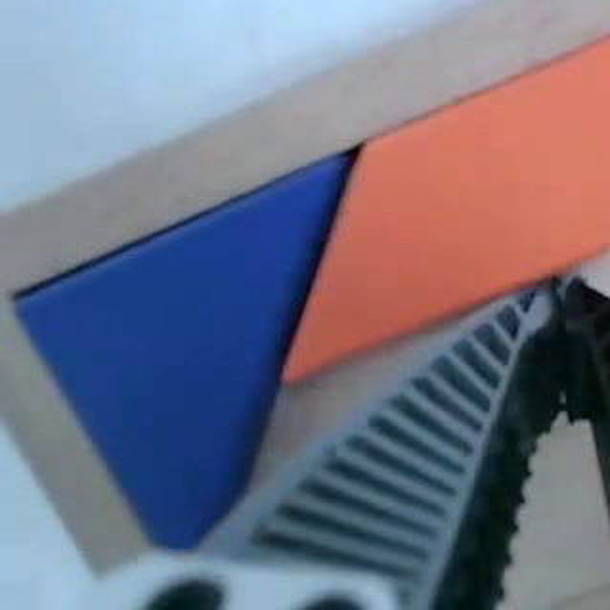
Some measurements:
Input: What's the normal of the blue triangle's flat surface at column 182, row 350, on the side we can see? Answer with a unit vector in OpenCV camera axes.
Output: [-0.32, 0.34, -0.88]
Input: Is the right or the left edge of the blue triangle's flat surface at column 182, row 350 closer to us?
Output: Right
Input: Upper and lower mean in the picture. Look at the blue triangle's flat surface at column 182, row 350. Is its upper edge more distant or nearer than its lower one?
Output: Nearer
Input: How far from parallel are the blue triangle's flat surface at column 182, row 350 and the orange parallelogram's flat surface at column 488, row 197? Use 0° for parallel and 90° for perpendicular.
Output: 1 deg
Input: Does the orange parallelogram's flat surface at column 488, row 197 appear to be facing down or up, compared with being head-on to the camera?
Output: Down
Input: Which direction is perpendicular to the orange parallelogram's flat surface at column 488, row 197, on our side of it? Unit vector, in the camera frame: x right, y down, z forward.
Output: [-0.31, 0.34, -0.89]
